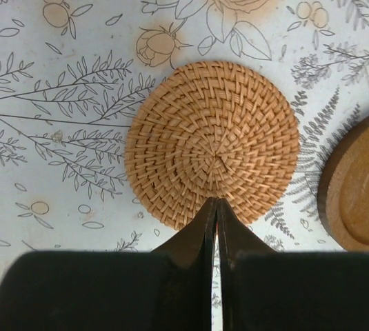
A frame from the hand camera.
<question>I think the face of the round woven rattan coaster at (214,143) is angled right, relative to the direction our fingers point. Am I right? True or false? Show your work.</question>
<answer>Normal (right, down, forward): [0.07, 0.28, -0.96]
Fingers: [0.09, -0.76, 0.65]
Result: true</answer>
